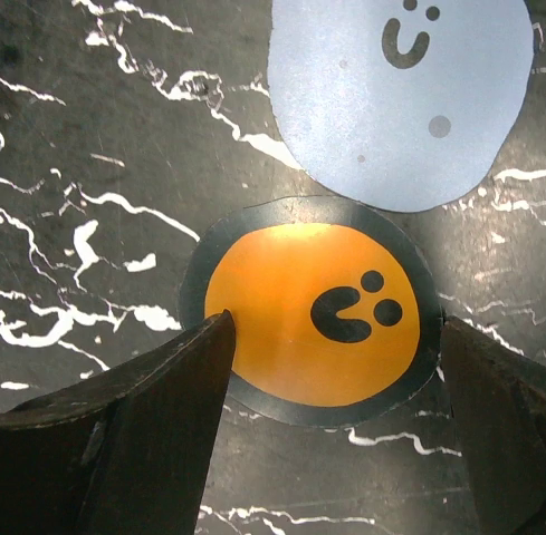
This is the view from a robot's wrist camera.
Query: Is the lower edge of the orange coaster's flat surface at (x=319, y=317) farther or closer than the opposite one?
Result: Farther.
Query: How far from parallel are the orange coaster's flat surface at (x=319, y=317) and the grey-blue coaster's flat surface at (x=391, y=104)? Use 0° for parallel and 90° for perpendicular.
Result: 1 degree.
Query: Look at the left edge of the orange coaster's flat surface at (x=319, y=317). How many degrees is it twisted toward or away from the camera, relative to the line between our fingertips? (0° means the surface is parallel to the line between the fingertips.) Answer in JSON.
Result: {"direction": "away", "degrees": 1}
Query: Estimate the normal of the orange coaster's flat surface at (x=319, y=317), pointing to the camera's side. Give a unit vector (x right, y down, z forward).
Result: (-0.18, 0.17, -0.97)
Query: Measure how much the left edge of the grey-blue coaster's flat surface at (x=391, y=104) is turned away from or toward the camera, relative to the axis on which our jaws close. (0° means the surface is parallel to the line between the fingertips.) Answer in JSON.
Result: {"direction": "away", "degrees": 1}
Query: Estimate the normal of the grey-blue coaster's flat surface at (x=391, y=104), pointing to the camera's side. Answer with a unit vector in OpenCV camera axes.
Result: (-0.17, 0.18, -0.97)
